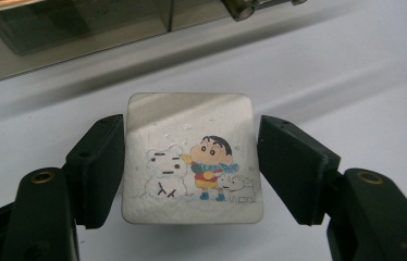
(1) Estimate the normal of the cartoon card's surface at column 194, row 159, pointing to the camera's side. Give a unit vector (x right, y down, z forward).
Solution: x=0.13, y=-0.35, z=-0.93
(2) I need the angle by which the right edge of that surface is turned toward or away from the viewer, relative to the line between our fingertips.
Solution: away from the viewer by 1°
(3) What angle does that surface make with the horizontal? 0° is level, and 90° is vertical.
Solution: 3°
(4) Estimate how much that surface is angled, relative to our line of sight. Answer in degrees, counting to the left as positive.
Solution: -5
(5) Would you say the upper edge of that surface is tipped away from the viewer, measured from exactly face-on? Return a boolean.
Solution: true
